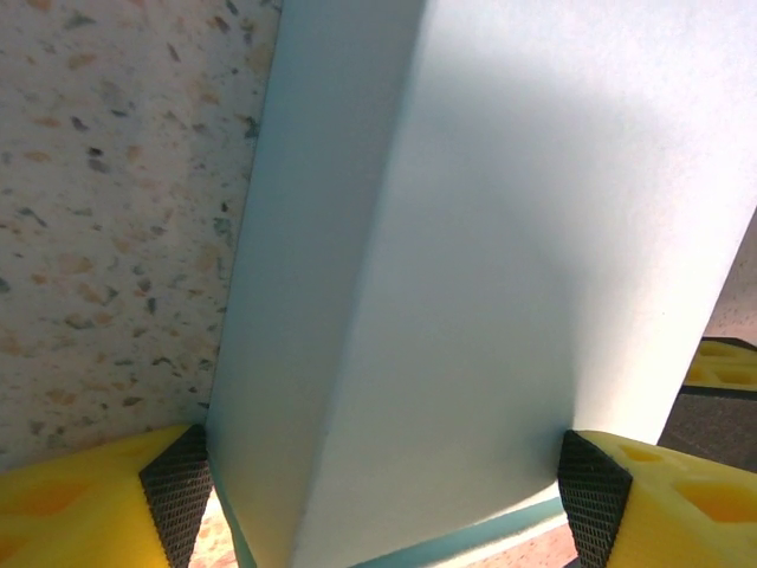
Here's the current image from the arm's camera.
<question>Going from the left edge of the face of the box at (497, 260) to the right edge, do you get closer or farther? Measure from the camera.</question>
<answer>farther</answer>
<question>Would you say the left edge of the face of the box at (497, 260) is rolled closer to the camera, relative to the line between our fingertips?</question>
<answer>yes</answer>
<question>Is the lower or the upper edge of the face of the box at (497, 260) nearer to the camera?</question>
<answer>upper</answer>
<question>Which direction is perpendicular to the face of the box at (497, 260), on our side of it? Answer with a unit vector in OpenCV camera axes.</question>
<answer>(0.48, 0.32, -0.82)</answer>
